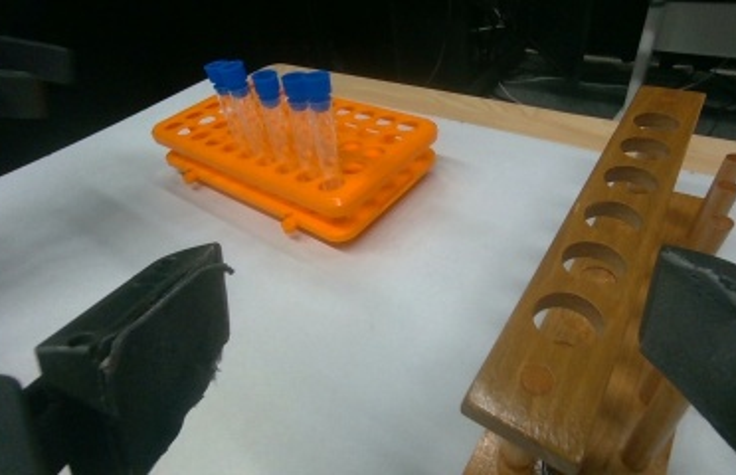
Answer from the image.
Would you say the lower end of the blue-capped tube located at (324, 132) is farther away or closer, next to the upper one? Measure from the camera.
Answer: Farther away.
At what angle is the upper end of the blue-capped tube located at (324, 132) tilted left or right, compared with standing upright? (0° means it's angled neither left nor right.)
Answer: 5° right.
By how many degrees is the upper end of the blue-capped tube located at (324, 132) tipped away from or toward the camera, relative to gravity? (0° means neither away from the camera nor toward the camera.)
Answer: 3° toward the camera.
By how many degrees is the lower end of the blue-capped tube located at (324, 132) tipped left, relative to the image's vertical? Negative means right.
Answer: -8
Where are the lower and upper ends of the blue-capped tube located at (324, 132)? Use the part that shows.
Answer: (332, 189) and (316, 71)
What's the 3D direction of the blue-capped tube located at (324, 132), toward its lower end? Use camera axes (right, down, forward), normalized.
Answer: (0.05, 0.73, 0.69)
